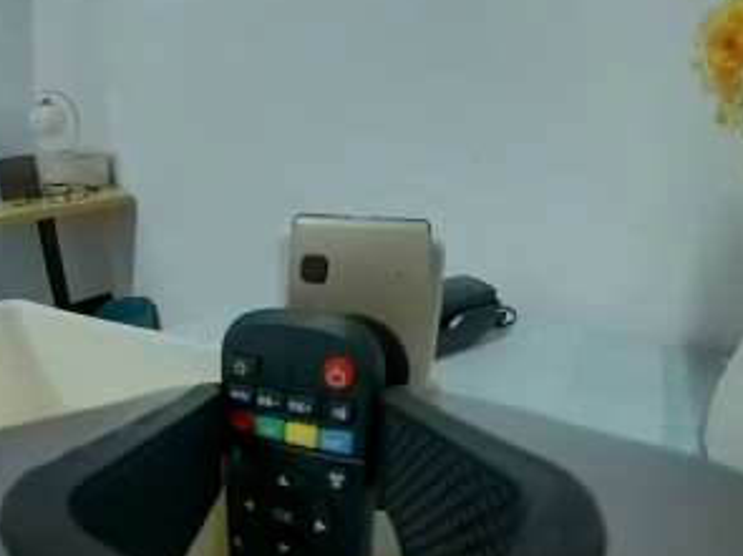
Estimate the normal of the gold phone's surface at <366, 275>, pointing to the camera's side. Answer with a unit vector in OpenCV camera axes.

(-0.04, 0.13, -0.99)

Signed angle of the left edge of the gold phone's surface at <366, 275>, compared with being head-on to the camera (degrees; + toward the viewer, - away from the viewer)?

-3

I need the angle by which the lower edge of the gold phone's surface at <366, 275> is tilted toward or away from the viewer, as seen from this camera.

7° away.

